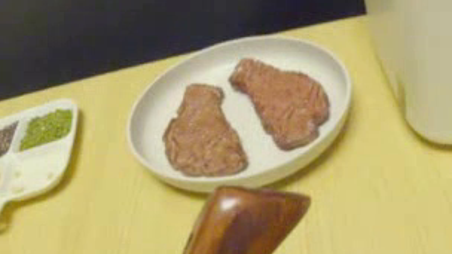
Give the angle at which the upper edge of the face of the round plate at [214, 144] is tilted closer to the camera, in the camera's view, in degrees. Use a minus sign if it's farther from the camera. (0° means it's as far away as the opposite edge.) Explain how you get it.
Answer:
Normal (right, down, forward): [-0.32, -0.68, -0.66]
Result: -44
